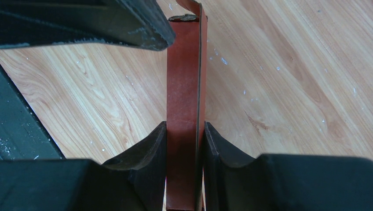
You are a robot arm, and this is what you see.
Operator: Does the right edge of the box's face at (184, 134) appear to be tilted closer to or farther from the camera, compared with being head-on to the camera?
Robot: closer
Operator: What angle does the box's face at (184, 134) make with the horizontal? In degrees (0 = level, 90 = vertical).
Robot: 3°
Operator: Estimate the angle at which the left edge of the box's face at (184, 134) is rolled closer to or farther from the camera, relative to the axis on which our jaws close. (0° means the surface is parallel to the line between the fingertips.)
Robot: 9° farther
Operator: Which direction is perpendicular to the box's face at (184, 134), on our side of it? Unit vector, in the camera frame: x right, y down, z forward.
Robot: (-0.15, 0.06, -0.99)
